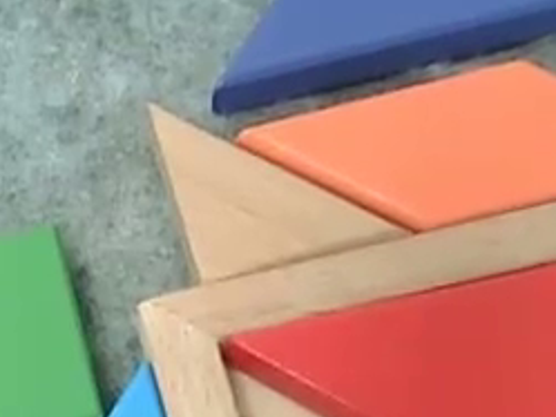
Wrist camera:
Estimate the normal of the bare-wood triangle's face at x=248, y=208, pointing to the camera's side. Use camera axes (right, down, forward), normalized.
x=0.21, y=-0.56, z=-0.80
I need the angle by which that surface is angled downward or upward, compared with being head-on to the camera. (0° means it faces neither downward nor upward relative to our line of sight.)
35° up
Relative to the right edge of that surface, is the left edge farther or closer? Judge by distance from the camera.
closer
